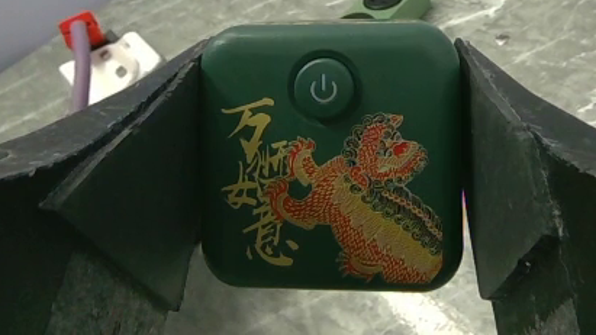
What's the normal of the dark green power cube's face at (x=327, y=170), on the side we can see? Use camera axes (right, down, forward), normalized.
x=-0.16, y=0.19, z=-0.97
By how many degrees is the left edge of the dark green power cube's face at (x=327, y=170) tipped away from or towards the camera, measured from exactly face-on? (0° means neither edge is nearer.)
6 deg away from the camera
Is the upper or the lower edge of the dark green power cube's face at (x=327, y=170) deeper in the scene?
the lower edge
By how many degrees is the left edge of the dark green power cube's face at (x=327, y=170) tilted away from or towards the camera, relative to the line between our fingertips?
3 deg away from the camera
